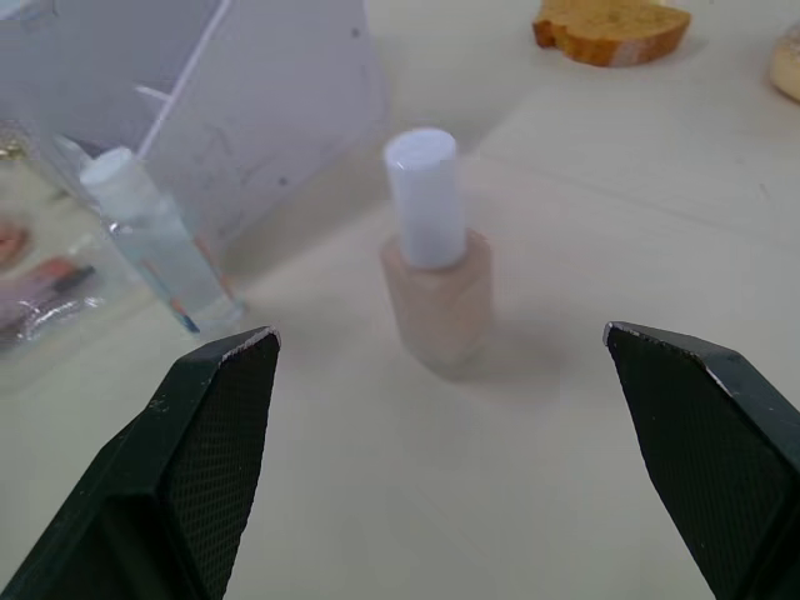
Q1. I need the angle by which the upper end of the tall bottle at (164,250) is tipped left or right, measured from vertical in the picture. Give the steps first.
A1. Ends: upper (100,155); lower (221,335)
Result: 34° left.

